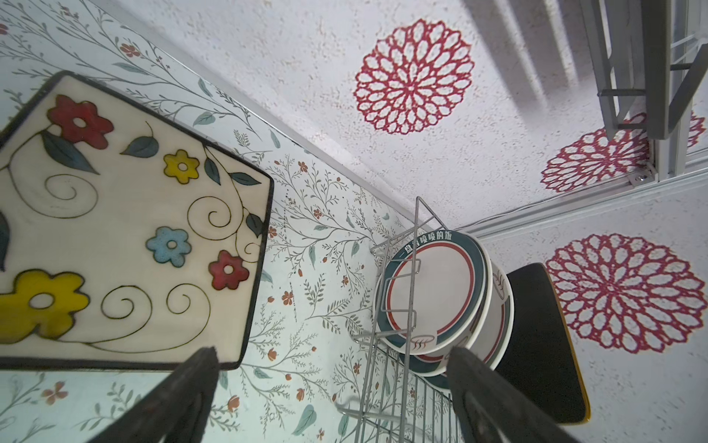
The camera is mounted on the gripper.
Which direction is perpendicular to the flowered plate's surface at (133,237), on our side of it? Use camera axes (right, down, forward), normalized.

[0.71, -0.32, -0.63]

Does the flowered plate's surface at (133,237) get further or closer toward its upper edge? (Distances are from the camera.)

further

